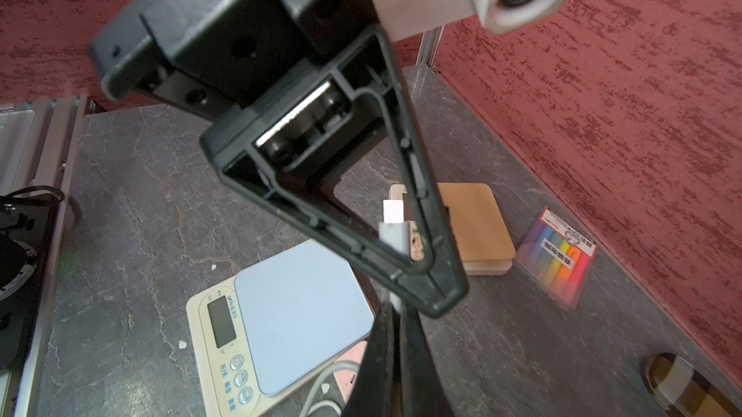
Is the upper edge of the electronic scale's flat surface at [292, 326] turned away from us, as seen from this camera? Yes
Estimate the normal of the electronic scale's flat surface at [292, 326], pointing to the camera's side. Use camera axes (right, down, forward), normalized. x=0.11, y=-0.53, z=-0.84
